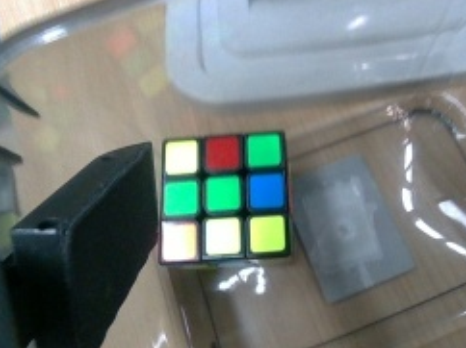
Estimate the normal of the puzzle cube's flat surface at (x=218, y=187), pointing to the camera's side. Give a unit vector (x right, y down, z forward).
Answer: x=-0.16, y=-0.28, z=-0.95
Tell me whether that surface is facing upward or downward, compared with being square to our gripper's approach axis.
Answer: up
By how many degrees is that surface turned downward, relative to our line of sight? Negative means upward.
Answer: -14
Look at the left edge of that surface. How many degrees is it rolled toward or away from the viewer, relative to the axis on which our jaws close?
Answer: 4° away
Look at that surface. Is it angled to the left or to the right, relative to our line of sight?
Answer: left
